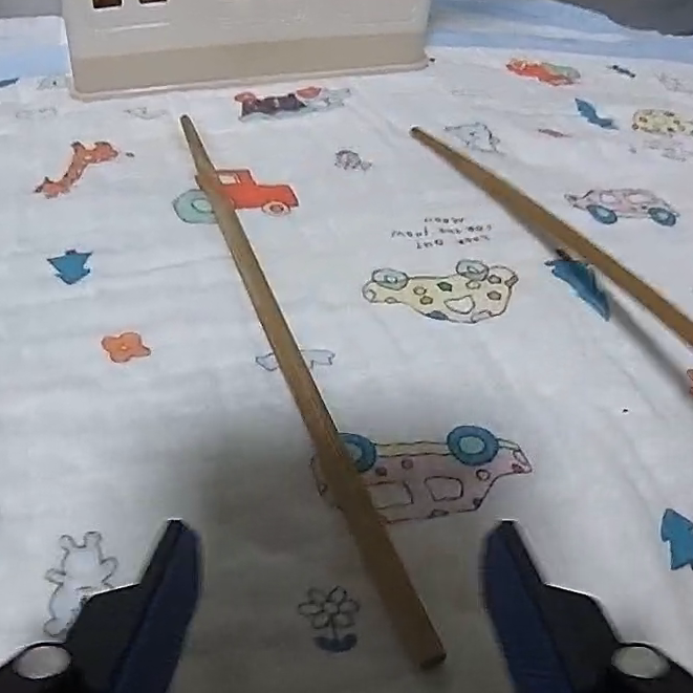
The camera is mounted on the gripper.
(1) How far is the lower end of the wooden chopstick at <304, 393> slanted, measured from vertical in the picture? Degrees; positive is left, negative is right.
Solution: -25
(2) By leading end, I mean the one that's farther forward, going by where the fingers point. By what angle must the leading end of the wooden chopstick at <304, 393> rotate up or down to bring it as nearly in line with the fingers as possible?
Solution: turn it down by 36°
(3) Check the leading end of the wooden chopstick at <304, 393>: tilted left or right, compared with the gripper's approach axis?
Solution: left
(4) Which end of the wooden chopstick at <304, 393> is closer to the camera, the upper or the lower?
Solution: the lower end
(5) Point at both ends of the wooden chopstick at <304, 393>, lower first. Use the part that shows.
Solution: <433, 666> and <181, 116>
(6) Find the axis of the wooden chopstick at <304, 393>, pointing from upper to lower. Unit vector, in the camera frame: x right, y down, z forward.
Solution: x=0.38, y=0.70, z=-0.60
